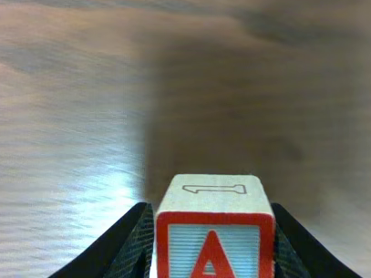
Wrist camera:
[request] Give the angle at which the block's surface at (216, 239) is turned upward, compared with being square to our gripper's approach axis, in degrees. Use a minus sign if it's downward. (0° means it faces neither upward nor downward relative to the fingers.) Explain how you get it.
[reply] Normal (right, down, forward): (-0.10, 0.10, -0.99)
Fingers: (0.06, -0.51, 0.86)
Result: 25
